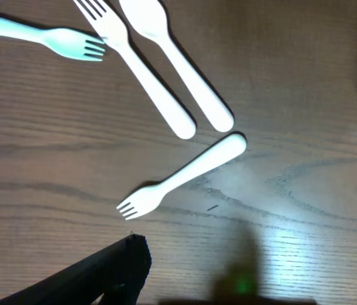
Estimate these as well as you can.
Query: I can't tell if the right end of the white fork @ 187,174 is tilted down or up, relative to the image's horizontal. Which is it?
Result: Up
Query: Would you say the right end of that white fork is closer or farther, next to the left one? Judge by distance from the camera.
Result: Closer
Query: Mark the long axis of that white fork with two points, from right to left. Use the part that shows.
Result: 244,138 and 121,215
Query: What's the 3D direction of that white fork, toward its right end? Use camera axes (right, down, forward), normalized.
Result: (0.78, -0.52, -0.33)
